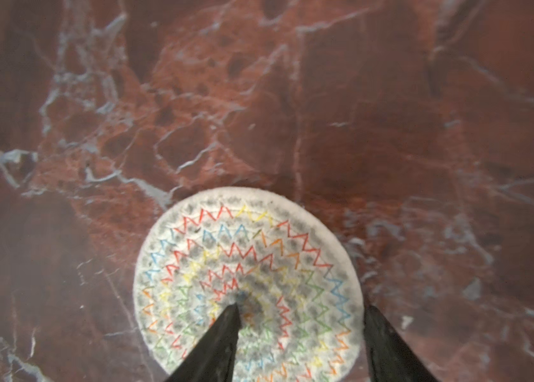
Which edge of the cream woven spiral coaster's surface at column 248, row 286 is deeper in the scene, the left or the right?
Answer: Left
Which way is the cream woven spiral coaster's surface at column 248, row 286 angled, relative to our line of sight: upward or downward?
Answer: Down
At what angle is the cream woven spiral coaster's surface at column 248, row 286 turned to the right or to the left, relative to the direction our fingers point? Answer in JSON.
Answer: {"direction": "left", "degrees": 7}
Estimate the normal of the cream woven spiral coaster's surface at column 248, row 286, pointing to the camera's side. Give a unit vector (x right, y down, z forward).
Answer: [-0.26, 0.18, -0.95]
